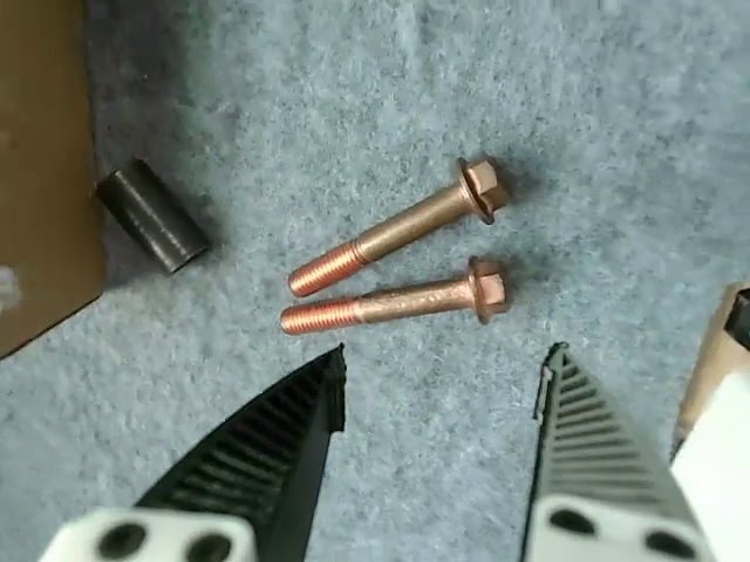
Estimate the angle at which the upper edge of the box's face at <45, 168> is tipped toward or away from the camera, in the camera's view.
6° toward the camera.
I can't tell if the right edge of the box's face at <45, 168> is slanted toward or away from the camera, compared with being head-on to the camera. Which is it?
Away from the camera.
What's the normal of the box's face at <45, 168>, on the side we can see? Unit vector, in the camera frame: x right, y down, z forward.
(0.99, 0.12, -0.05)
